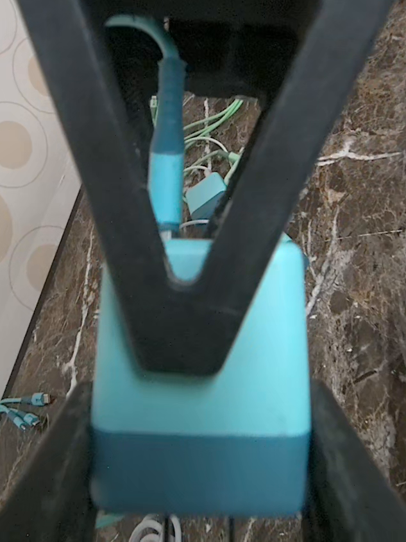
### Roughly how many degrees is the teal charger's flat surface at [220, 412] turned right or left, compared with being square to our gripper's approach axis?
0°.

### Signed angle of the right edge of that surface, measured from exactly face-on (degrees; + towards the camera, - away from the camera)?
-3

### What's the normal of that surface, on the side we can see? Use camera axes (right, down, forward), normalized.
[0.01, 0.03, -1.00]

